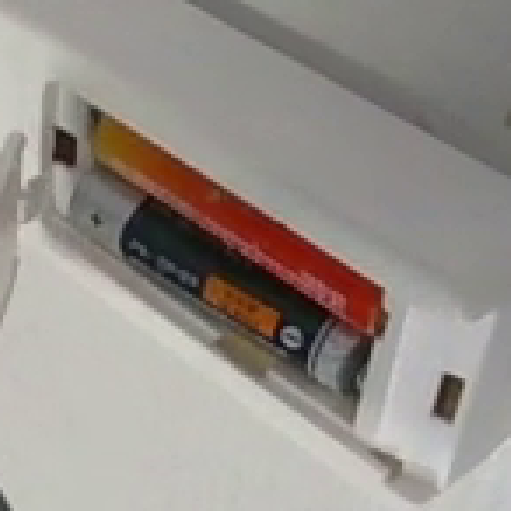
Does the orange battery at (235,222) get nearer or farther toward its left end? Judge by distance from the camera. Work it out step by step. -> Ends: left (88,128); right (386,320)
Axis, right to left (right, down, forward): (-0.72, -0.48, 0.49)
Result: Farther.
